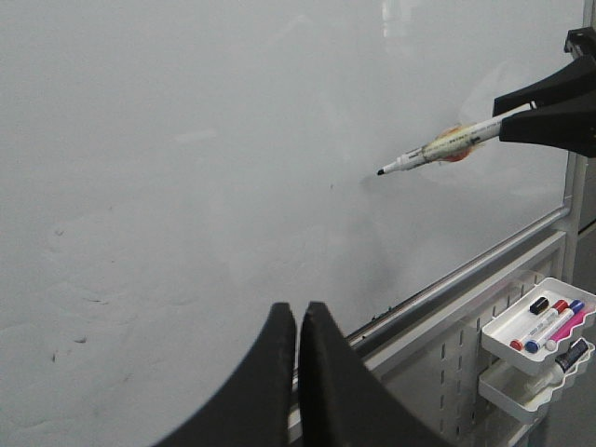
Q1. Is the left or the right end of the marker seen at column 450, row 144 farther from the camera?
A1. left

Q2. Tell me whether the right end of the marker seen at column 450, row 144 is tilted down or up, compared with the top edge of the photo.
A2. up

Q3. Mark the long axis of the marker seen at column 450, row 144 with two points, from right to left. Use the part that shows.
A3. column 532, row 109 and column 377, row 174

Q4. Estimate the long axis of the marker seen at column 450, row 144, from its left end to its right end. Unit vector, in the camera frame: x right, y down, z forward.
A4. (0.79, -0.32, -0.52)

